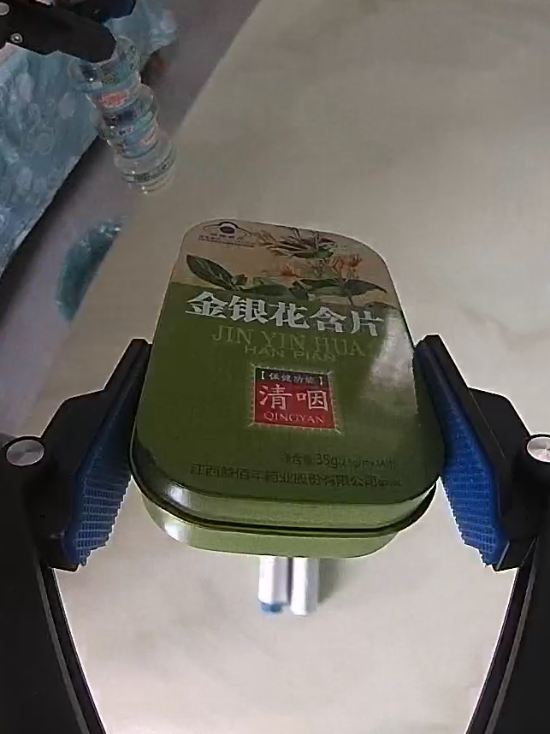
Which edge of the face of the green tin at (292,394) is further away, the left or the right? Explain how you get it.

Normal (right, down, forward): (0.14, -0.68, -0.72)
Result: right

